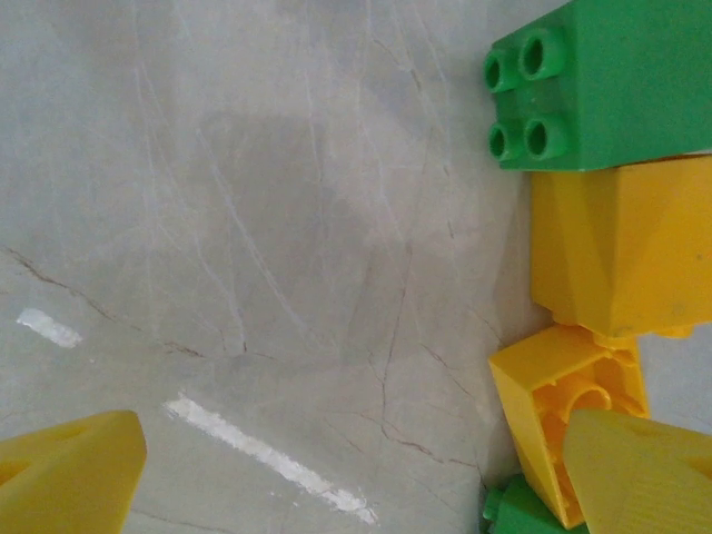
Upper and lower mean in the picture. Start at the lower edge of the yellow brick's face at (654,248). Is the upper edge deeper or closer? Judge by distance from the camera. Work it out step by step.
Normal (right, down, forward): (0.17, 0.22, -0.96)
Result: Closer.
